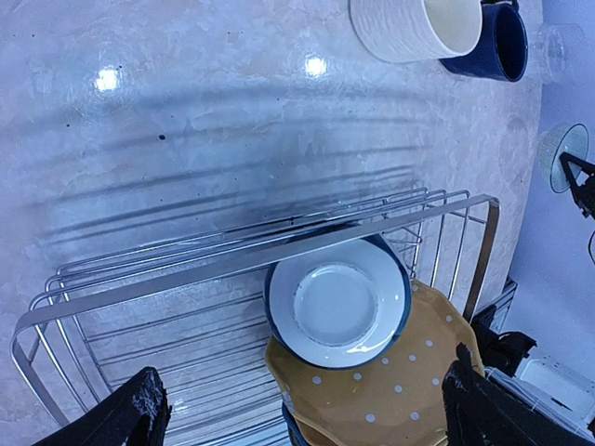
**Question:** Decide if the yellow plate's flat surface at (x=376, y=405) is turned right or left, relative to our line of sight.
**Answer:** right

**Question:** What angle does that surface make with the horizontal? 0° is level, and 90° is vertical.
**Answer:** 75 degrees

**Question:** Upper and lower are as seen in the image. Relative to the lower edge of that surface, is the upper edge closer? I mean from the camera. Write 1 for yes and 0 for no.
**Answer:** 0

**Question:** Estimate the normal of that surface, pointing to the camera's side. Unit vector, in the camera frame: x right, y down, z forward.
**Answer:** [0.13, -0.81, -0.57]

